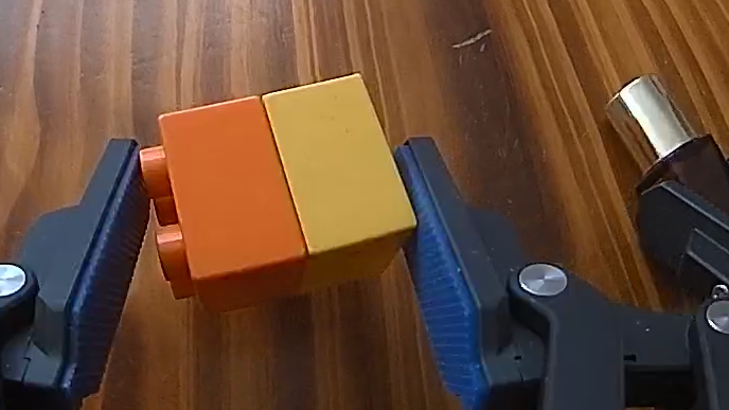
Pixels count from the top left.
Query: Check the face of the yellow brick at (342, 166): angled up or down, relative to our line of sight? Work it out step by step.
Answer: Normal (right, down, forward): [0.14, -0.38, -0.91]
Result: up
